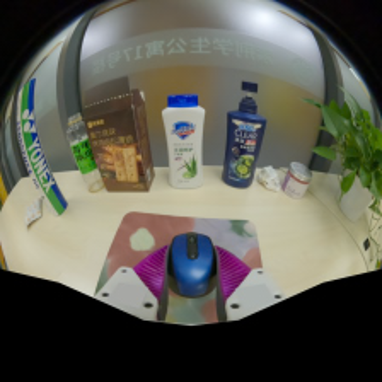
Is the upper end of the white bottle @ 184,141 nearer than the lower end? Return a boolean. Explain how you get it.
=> Ends: upper 182,94; lower 187,188
Axis, lower to upper (right, down, forward): x=-0.03, y=-0.76, z=-0.65
Result: True
